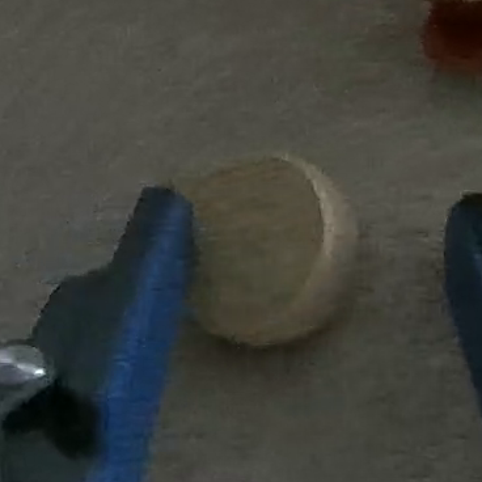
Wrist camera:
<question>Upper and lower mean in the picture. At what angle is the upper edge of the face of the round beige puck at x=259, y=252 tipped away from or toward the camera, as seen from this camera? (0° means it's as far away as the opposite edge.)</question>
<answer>17° away</answer>
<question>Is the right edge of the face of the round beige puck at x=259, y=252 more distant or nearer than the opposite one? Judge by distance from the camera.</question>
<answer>nearer</answer>
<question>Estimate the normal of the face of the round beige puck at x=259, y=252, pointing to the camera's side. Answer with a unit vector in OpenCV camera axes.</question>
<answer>x=-0.28, y=-0.29, z=-0.91</answer>
